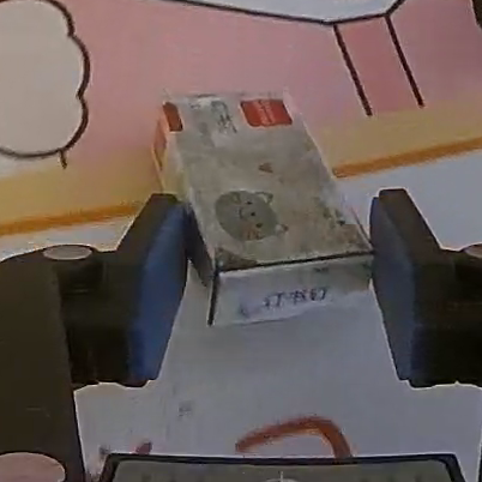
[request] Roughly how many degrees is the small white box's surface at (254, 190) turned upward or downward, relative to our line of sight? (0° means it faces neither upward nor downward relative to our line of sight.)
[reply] up by 39 degrees
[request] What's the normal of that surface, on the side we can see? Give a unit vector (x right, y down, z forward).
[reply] x=0.03, y=-0.58, z=-0.81
